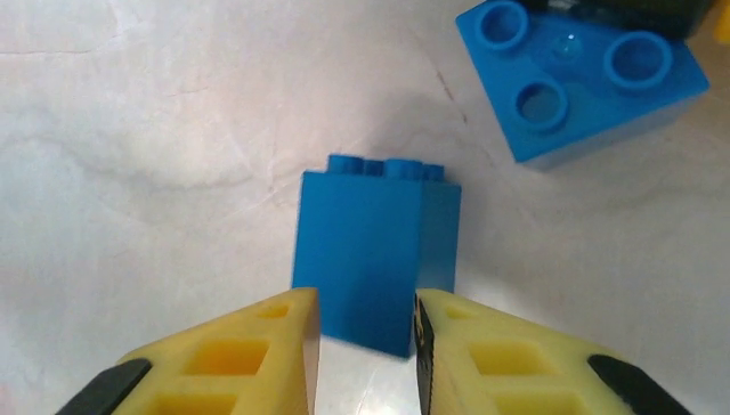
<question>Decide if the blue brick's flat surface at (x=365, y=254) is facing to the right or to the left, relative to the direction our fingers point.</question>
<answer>Left.</answer>
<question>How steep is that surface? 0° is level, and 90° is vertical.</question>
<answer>2°.</answer>
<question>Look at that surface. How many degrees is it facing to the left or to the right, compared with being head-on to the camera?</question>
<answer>Left by 27°.</answer>
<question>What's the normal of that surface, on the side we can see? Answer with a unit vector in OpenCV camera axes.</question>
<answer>x=-0.46, y=-0.01, z=-0.89</answer>
